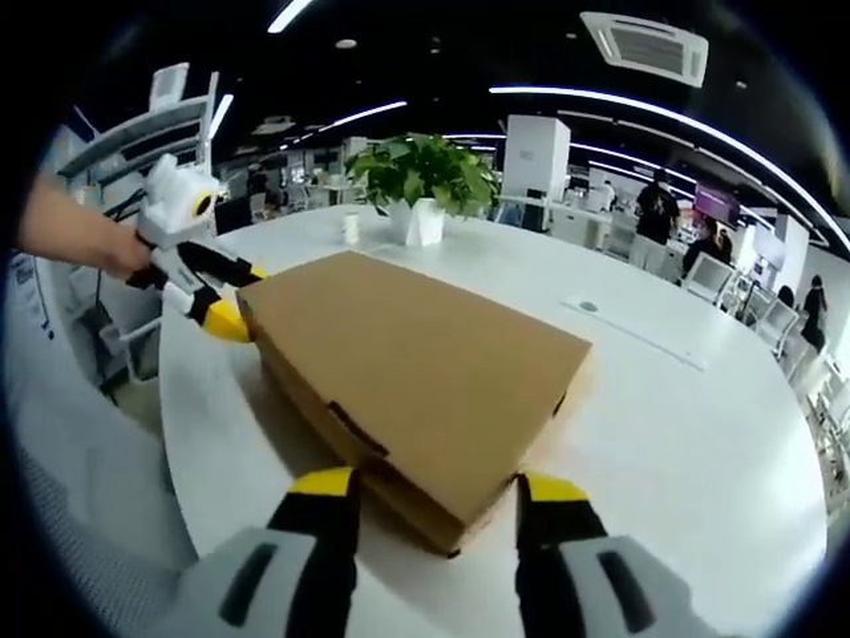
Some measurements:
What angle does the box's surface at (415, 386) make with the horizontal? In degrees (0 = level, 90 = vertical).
2°

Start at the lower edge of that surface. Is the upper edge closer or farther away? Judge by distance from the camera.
farther away

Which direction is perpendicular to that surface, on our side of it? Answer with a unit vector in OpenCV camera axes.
x=0.01, y=-0.85, z=-0.52

